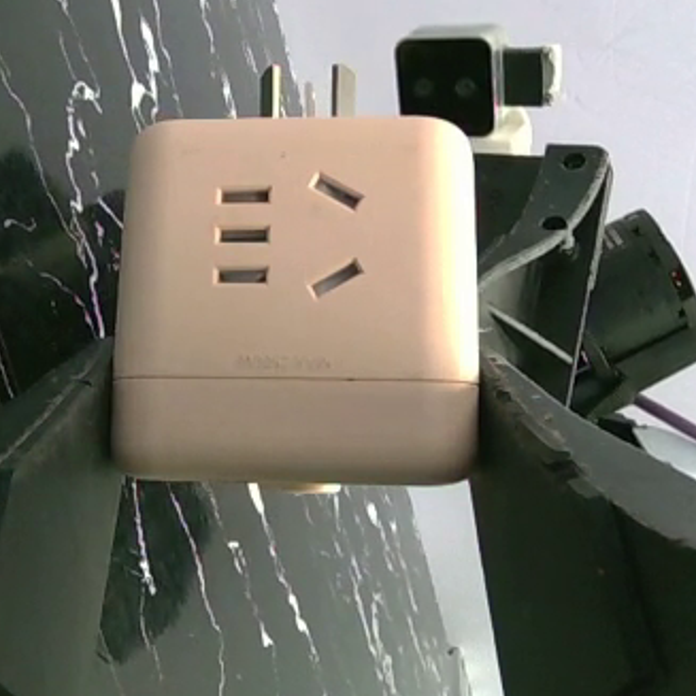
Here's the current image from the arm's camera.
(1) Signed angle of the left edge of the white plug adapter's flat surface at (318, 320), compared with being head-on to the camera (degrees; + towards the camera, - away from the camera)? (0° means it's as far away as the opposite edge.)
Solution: -2
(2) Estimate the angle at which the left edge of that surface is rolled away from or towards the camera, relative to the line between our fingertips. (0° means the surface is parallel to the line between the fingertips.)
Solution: away by 3 degrees
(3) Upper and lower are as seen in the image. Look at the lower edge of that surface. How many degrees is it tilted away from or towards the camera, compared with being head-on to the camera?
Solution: towards by 12 degrees
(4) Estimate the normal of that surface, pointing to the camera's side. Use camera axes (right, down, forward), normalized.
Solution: x=0.00, y=-0.18, z=-0.98
